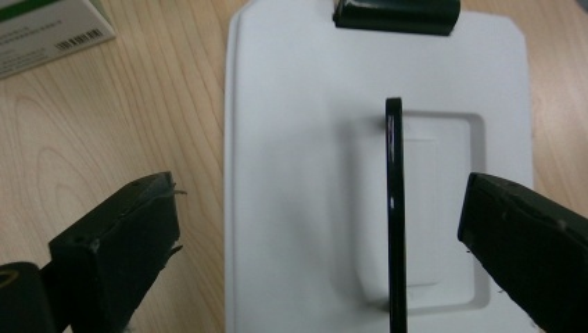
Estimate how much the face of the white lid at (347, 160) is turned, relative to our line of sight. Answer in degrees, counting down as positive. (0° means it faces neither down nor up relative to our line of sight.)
-3

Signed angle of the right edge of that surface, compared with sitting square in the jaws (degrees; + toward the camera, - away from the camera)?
-10

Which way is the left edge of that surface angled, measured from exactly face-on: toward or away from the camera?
Toward.

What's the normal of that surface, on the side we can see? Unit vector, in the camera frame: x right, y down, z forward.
(0.18, -0.03, -0.98)

